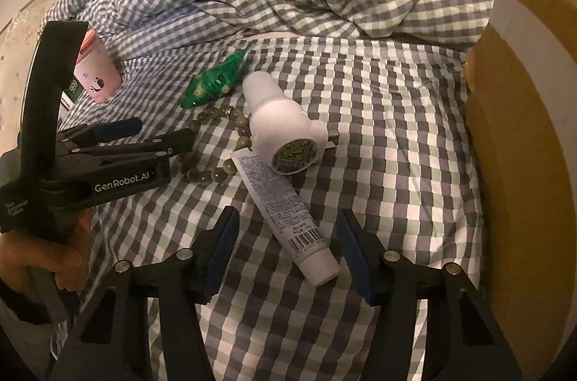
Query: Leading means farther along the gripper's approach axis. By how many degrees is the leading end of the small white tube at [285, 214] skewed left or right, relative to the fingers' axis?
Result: left by 33°
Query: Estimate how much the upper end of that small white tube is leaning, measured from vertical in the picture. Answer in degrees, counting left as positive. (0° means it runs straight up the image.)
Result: 34
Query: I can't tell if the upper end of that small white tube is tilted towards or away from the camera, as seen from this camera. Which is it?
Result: away
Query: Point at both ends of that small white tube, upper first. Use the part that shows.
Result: [241, 147] and [330, 280]
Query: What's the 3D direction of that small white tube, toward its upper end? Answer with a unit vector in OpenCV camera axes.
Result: (-0.50, -0.69, 0.53)
